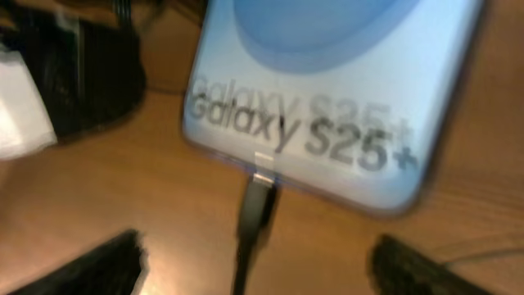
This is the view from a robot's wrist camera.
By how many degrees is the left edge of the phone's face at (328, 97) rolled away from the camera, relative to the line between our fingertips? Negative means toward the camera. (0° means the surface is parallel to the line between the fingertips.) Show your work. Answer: Normal (right, down, forward): x=-0.53, y=-0.11, z=-0.84
Line between the fingertips: x=1.00, y=0.01, z=0.00
Result: 32
